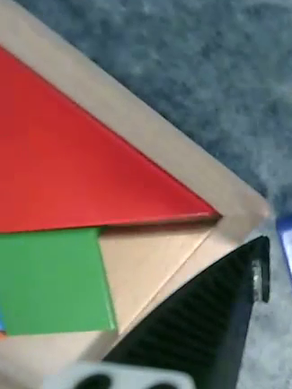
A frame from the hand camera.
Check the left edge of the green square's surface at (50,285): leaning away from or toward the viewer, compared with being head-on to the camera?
away
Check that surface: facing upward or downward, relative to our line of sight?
down
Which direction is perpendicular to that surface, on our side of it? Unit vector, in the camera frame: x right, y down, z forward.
[-0.33, 0.29, -0.90]
